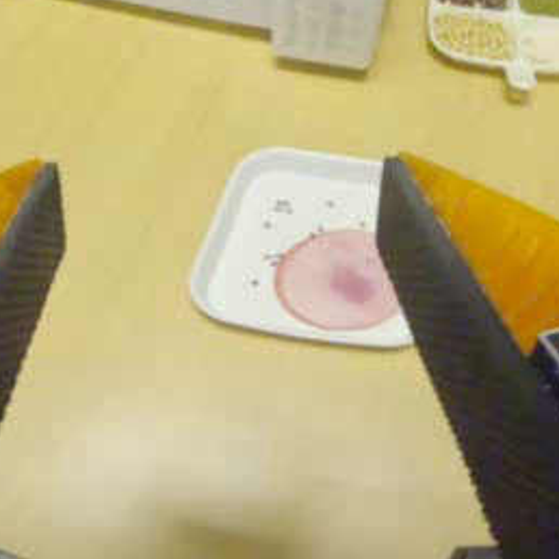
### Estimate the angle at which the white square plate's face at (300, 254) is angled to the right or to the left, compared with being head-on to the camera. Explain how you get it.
Normal (right, down, forward): (0.01, -0.41, -0.91)
Result: to the right by 2 degrees

